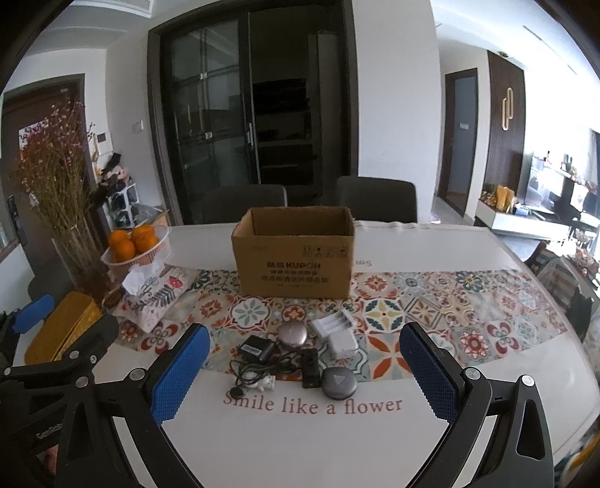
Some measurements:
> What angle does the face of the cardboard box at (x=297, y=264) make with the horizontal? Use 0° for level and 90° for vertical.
89°
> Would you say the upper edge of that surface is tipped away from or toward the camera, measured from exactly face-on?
toward the camera
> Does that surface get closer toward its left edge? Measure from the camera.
no
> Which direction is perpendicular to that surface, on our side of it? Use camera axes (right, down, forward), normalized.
[-0.14, 0.49, -0.86]
